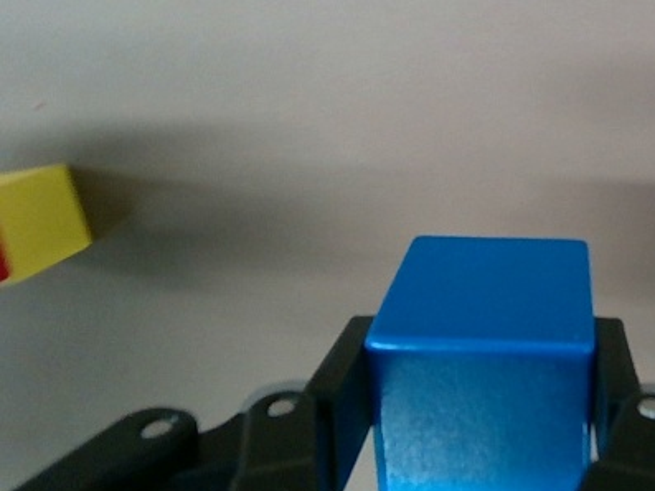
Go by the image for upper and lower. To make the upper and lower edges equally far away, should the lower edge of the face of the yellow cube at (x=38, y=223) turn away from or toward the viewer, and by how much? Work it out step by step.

Normal (right, down, forward): [0.90, -0.08, -0.43]
Result: Turn it away from the viewer by 6°.

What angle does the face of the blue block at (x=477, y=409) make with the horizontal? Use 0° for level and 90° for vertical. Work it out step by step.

Normal (right, down, forward): [-0.31, 0.41, -0.86]
Up: [-0.40, 0.40, -0.83]
Result: 5°.

